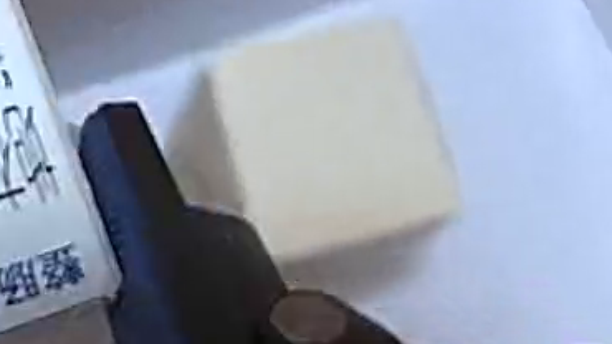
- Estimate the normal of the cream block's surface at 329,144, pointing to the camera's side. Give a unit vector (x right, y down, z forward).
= (0.24, -0.32, -0.92)
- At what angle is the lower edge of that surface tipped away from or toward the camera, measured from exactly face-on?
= 21° toward
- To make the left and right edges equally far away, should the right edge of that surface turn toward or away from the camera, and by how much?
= turn it 16° toward the camera
